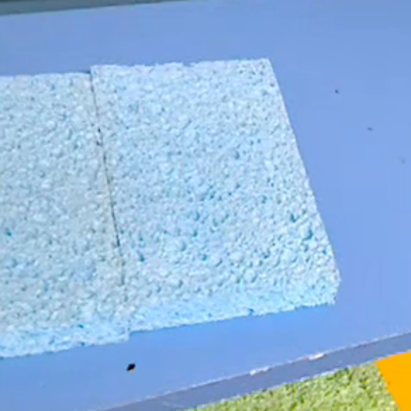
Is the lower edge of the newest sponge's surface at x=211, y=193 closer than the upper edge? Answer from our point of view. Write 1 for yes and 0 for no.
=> 1
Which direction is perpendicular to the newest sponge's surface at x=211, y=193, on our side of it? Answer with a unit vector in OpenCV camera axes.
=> [0.06, -0.68, -0.73]
